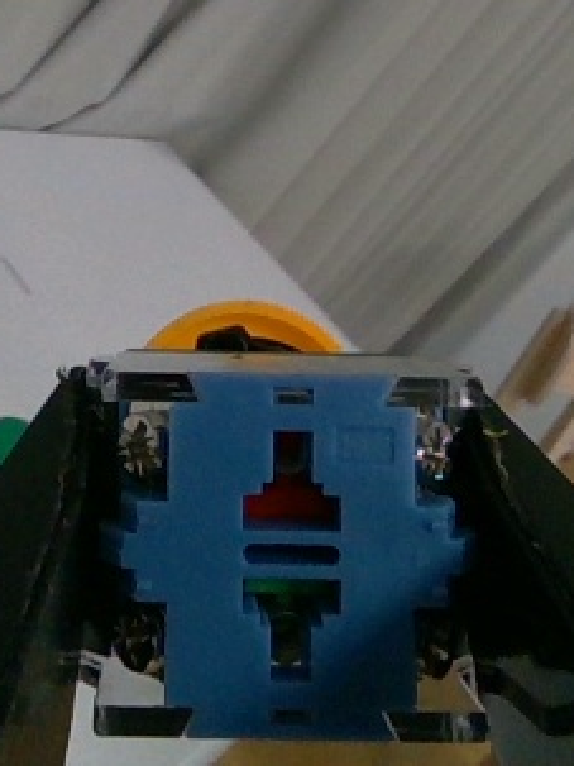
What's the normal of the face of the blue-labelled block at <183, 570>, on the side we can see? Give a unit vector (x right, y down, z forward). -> [0.12, 0.11, -0.99]
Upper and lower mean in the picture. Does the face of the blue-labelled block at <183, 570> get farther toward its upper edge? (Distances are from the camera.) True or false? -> false
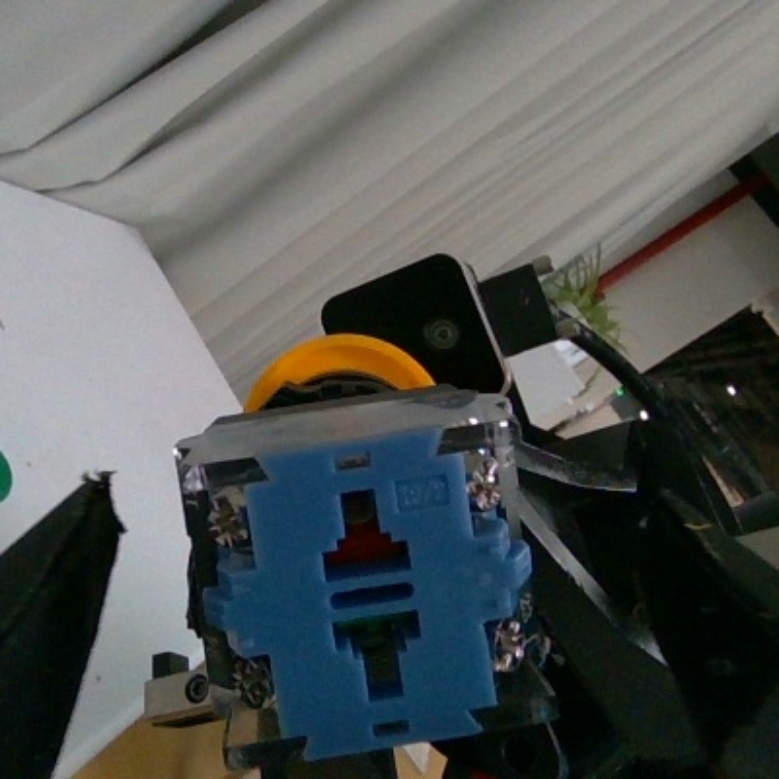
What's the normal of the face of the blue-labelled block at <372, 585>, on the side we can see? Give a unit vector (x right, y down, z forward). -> [0.15, 0.20, -0.97]
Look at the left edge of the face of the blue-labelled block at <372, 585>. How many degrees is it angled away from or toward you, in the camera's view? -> toward by 8 degrees
